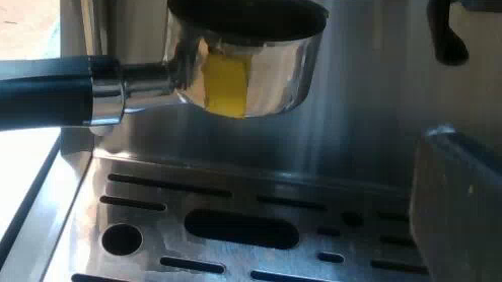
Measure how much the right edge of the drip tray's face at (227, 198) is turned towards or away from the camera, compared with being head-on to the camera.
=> 6° away
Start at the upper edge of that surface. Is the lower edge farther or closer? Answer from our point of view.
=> closer
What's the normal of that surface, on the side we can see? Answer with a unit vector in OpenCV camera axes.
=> [0.09, -0.79, -0.61]
